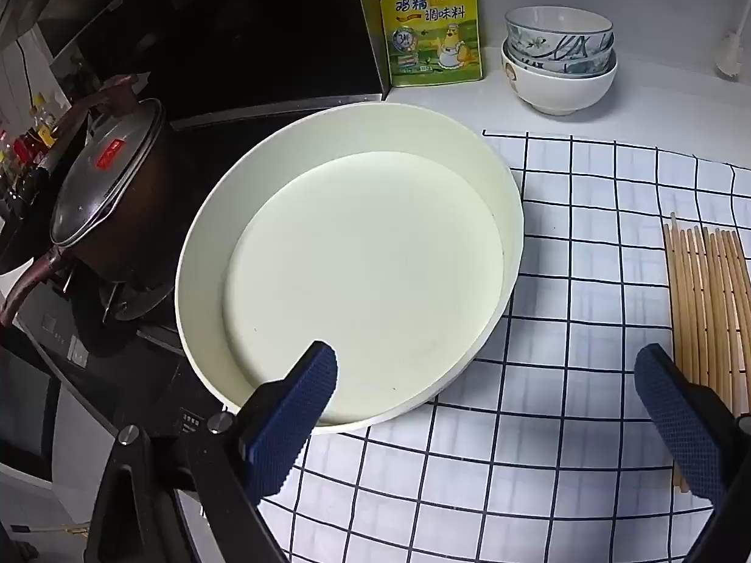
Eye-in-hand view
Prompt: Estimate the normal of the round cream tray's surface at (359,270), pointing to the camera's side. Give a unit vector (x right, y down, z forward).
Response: [-0.28, -0.44, -0.85]

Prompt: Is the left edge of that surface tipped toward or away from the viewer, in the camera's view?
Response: Away.

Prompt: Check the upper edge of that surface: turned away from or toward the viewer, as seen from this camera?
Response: Away.

